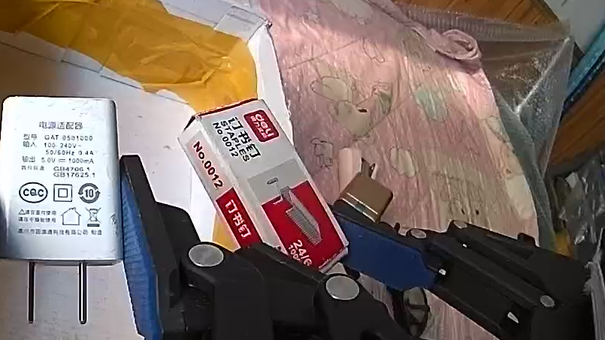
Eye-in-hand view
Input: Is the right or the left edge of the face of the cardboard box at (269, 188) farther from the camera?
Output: the right edge
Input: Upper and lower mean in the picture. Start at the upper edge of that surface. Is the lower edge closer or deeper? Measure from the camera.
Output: closer
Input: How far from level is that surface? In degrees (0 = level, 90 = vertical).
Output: 3 degrees
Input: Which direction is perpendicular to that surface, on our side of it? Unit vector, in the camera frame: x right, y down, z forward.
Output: x=0.64, y=-0.47, z=-0.61
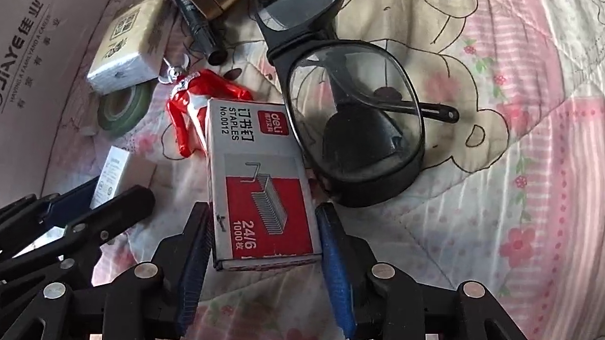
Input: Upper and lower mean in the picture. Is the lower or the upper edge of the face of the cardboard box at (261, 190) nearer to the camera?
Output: the lower edge
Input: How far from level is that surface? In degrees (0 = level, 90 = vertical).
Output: 31 degrees
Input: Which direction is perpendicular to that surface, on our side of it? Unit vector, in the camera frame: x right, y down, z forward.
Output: x=0.14, y=-0.49, z=-0.86
